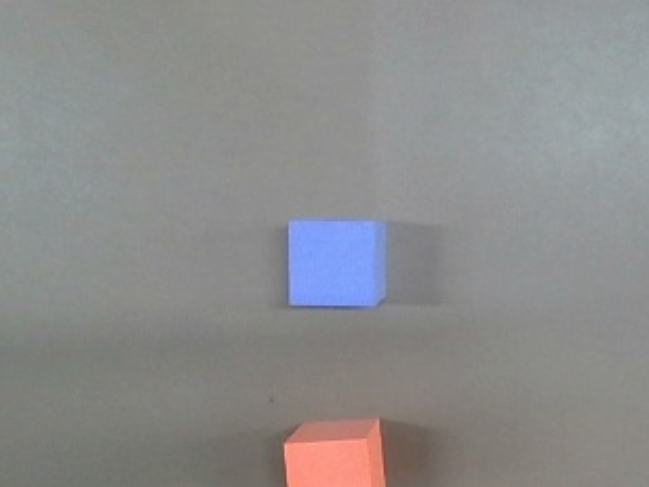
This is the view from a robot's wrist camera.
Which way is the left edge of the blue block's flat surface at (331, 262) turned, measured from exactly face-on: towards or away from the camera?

Away.

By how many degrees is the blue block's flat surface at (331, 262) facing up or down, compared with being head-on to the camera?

7 degrees down.

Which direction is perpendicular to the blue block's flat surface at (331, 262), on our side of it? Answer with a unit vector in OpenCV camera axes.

x=-0.24, y=0.09, z=-0.97

